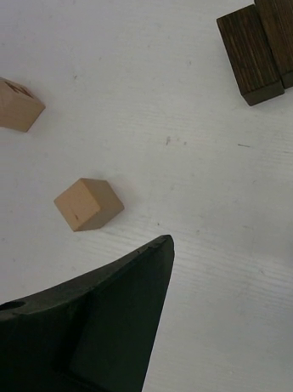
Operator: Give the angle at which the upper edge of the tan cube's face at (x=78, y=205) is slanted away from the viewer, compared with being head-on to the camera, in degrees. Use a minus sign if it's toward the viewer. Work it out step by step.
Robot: Normal (right, down, forward): x=-0.51, y=-0.05, z=-0.86
Result: 2
